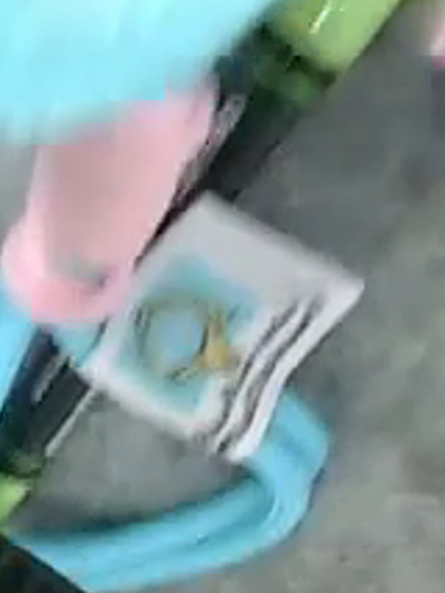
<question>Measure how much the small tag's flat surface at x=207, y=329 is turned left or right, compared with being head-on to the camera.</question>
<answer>Right by 11 deg.</answer>
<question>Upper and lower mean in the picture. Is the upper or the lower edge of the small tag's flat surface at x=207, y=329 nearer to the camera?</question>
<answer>Upper.</answer>
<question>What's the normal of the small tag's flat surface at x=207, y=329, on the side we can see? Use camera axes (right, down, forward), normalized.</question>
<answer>(0.18, 0.51, -0.84)</answer>
